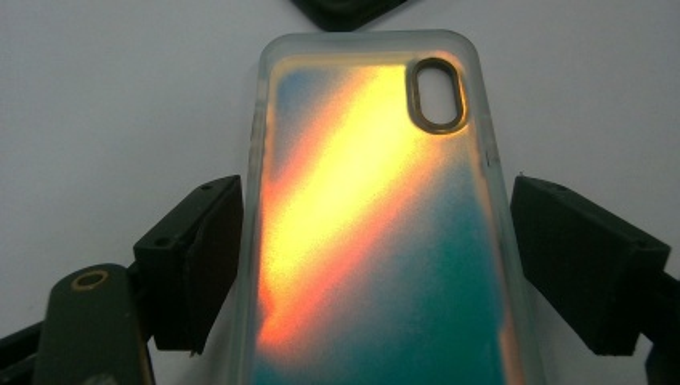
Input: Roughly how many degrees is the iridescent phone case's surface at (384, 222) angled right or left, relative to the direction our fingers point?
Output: 0°.
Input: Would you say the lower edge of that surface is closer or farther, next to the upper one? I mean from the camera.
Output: Closer.
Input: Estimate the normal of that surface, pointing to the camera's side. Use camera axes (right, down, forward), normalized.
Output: [0.00, -0.39, -0.92]
